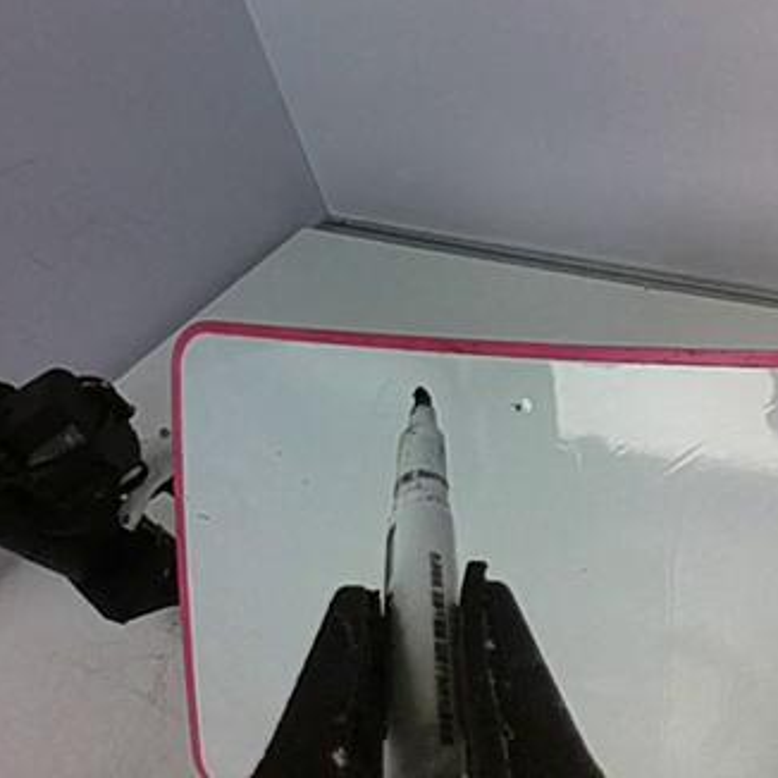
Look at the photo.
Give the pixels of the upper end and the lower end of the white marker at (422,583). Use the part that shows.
(421,390) and (422,777)
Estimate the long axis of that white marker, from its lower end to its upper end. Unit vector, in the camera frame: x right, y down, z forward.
(0.04, -0.47, 0.88)
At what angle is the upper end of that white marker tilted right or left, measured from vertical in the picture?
0°.
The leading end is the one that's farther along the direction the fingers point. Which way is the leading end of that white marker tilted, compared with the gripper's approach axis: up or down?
Down.
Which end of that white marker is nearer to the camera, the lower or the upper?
The lower end.
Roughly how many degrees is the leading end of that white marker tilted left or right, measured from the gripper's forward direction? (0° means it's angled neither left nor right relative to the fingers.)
0°.
